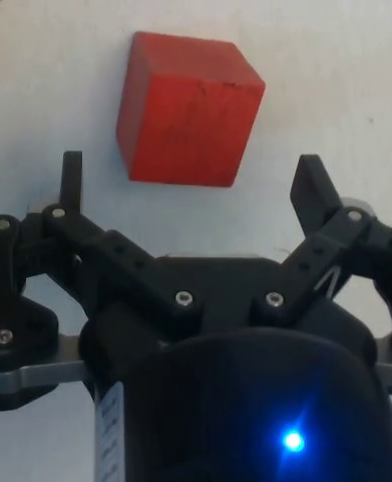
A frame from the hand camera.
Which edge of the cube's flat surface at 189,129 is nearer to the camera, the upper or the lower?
upper

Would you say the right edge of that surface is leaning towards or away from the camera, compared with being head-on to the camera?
away

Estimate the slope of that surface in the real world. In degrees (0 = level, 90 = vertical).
2 deg

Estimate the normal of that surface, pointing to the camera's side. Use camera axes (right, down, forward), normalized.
[0.22, 0.62, -0.75]

